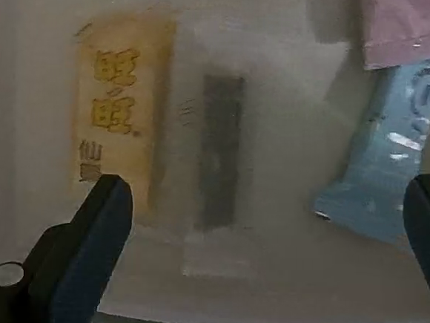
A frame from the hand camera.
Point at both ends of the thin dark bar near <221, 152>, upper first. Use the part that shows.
<228, 71> and <214, 232>
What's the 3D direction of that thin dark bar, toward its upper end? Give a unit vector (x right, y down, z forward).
x=0.09, y=-0.98, z=-0.18
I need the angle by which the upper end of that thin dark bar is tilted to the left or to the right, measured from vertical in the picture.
5° right
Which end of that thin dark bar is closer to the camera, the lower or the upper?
Upper
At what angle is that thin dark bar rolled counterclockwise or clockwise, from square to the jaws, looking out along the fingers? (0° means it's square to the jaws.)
5° CW
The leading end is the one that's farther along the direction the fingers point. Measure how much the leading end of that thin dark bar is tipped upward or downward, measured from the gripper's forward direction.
73° up
